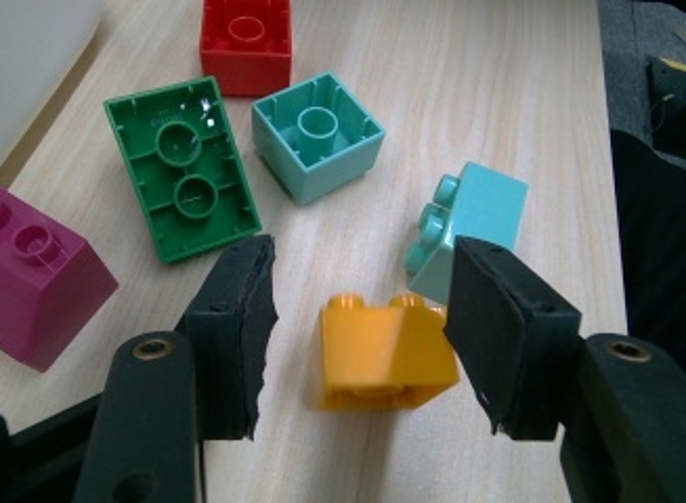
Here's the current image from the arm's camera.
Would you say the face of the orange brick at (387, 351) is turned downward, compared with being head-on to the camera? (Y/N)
N
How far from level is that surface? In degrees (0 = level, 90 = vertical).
1 degree
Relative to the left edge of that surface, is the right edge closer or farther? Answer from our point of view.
Farther
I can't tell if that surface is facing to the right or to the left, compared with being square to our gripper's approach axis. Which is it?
Right
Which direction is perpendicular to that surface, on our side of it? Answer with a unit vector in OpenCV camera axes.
x=0.16, y=-0.42, z=-0.89
